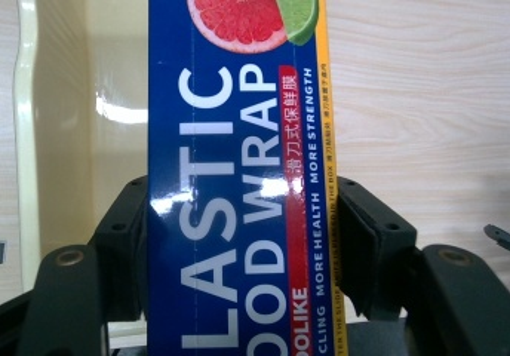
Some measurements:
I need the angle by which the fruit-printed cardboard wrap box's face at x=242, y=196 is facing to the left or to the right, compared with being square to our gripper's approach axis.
4° right.
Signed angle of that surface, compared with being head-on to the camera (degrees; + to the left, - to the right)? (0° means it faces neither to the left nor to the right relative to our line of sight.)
-10
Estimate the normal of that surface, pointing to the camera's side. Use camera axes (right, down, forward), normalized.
[0.20, -0.11, -0.97]
